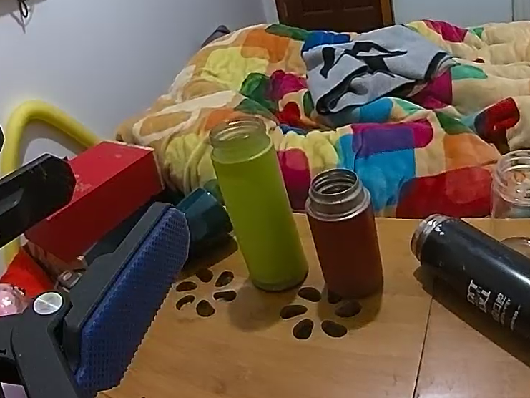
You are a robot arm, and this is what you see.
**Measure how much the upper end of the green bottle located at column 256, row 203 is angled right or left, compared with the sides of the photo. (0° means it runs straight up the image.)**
15 degrees left

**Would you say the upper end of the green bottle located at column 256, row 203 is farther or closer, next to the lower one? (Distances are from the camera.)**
Closer

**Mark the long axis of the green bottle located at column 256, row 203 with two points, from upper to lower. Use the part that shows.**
column 234, row 115 and column 282, row 290

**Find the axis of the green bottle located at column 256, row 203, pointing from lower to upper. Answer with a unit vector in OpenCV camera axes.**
[-0.21, -0.85, -0.49]

